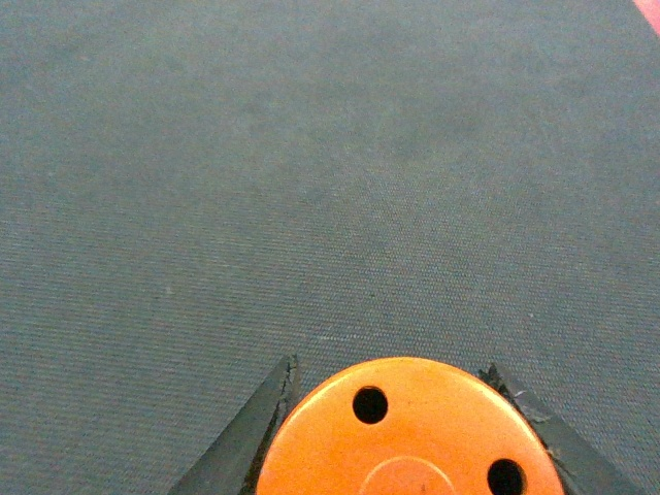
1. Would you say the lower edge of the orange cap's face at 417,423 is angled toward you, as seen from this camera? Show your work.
Normal (right, down, forward): x=-0.06, y=-0.53, z=-0.85
Result: yes
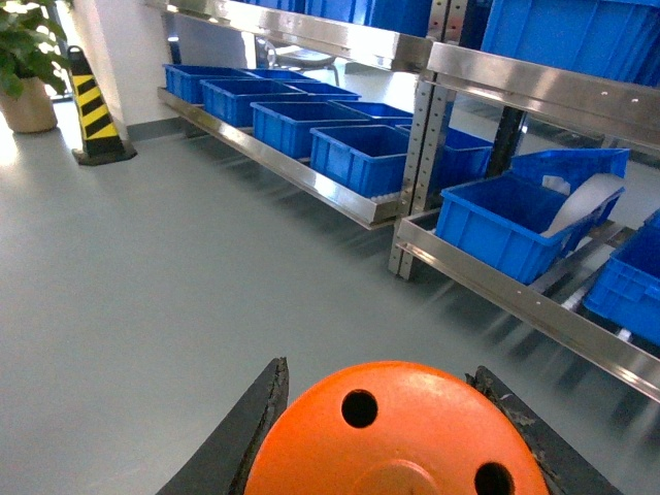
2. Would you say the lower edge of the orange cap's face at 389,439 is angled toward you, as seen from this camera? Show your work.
Normal (right, down, forward): x=-0.05, y=-0.63, z=-0.78
Result: yes
